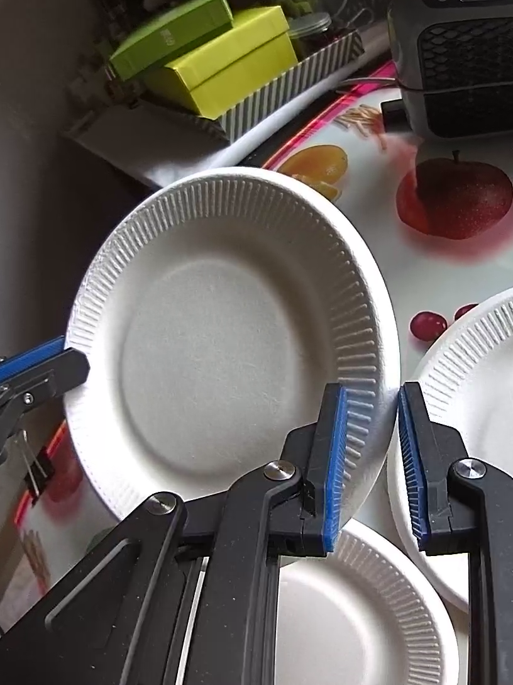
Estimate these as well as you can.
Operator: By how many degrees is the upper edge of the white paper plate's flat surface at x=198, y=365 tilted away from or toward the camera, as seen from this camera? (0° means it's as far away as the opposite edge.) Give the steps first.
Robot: Normal (right, down, forward): [-0.46, -0.16, -0.87]
Result: 8° away from the camera
